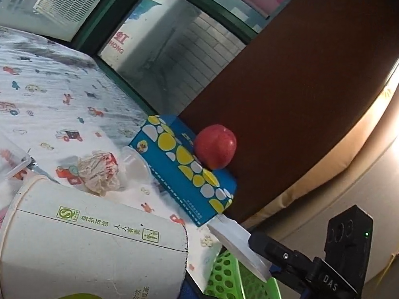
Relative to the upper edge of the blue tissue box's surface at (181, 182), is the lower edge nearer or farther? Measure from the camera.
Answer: Farther
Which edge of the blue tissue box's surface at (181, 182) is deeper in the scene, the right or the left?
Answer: The left edge
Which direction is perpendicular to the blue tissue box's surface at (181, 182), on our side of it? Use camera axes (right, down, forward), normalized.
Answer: [-0.29, 0.21, -0.93]
